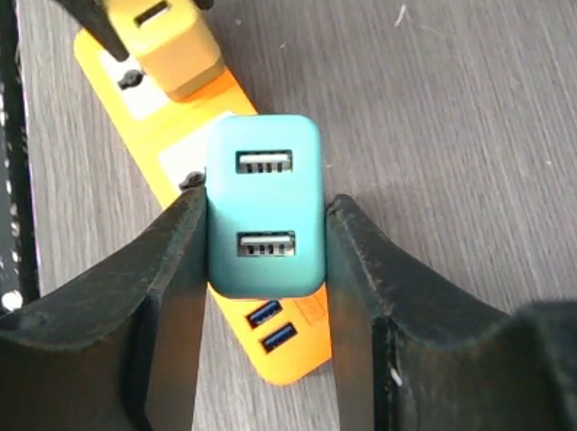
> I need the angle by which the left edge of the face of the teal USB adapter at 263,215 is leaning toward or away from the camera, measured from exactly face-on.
Away from the camera by 4 deg
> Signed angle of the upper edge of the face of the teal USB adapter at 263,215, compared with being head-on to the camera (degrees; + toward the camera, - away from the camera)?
2
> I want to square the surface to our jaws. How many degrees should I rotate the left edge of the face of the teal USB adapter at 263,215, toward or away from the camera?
Turn it toward the camera by 3 deg
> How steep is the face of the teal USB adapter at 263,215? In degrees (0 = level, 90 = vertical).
10 deg
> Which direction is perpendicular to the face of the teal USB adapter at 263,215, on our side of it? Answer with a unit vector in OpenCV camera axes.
x=-0.04, y=0.03, z=-1.00
